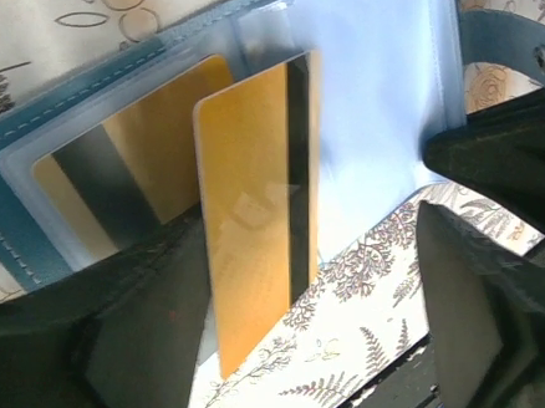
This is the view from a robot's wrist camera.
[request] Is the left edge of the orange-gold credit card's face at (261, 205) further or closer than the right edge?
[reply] Closer.
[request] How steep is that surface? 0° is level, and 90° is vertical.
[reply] 19 deg.
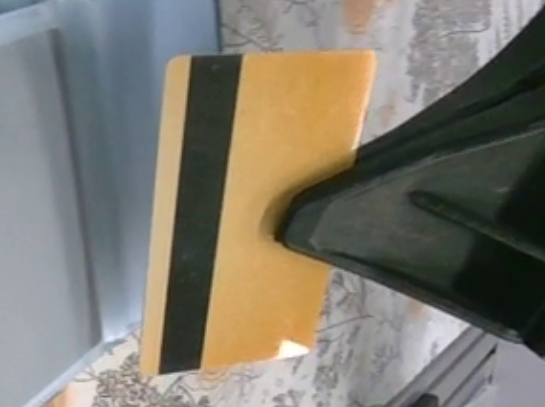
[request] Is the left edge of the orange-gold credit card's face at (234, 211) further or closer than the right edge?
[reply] Closer.
